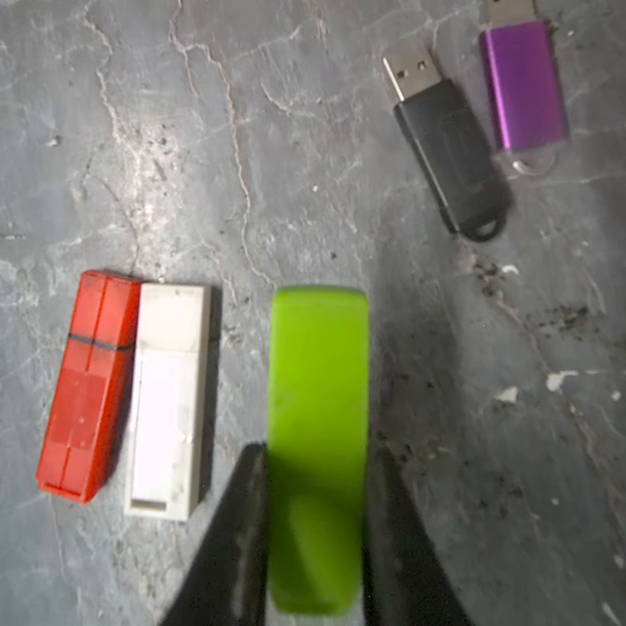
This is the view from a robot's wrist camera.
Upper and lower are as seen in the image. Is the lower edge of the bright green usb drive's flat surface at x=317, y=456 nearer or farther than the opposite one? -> farther
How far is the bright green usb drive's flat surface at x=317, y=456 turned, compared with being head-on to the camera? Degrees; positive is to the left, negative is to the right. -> 1
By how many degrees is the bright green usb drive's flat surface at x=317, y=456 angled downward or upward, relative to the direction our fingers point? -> up by 31 degrees
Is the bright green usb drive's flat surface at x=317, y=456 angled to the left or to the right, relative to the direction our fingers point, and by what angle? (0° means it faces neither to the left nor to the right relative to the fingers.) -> left by 1 degree
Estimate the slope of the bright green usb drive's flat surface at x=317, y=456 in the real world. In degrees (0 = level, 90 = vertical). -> 5 degrees
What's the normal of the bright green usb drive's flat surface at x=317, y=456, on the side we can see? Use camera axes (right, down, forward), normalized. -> x=-0.03, y=0.15, z=-0.99
